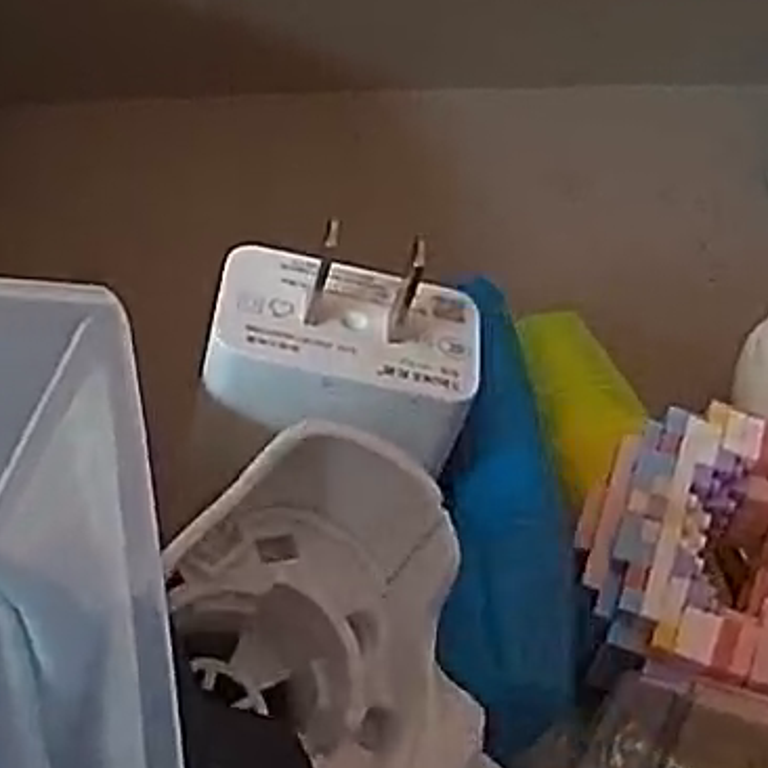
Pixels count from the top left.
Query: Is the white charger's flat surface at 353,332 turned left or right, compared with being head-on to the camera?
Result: right
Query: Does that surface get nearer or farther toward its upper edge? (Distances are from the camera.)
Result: farther
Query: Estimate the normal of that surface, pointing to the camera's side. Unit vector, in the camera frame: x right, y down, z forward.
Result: x=0.22, y=-0.65, z=-0.73
